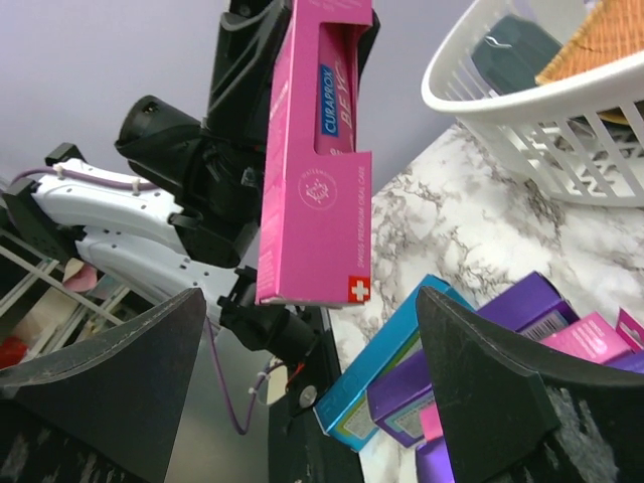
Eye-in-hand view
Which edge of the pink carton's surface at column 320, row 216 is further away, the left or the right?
Right.
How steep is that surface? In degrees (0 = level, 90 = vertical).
73 degrees.
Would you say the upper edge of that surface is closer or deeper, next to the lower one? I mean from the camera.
Deeper.
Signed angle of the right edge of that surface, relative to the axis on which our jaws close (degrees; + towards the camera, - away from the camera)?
-18
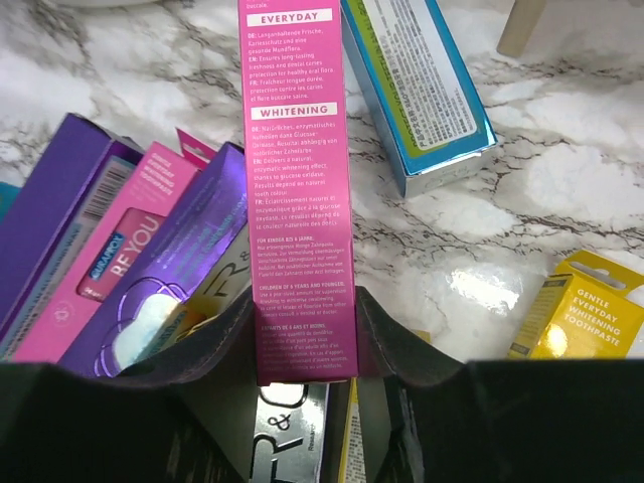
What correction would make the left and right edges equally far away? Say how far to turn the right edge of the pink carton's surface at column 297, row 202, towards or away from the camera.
Turn it away from the camera by 6 degrees.
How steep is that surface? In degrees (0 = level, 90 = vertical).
11 degrees.
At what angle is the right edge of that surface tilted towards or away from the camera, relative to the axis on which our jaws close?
Towards by 2 degrees.
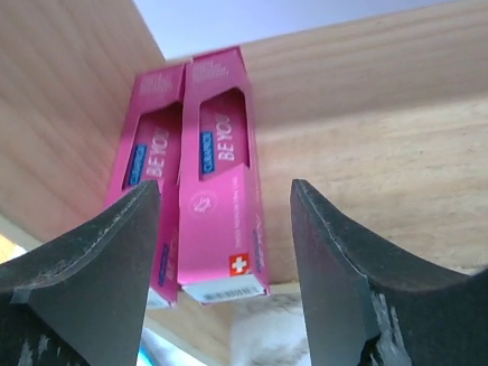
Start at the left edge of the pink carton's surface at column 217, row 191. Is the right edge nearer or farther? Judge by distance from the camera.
Nearer.
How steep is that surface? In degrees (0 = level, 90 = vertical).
2 degrees.
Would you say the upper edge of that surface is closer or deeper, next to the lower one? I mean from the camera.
Deeper.
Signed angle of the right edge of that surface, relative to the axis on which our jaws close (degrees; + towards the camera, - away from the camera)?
14
